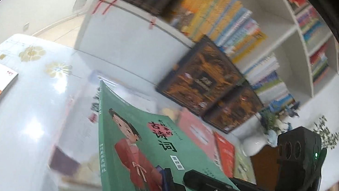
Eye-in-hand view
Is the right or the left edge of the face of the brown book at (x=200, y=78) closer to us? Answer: The left edge.
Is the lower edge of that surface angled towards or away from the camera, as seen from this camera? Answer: Away from the camera.
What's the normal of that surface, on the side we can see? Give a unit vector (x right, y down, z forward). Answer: (0.09, 0.59, -0.80)
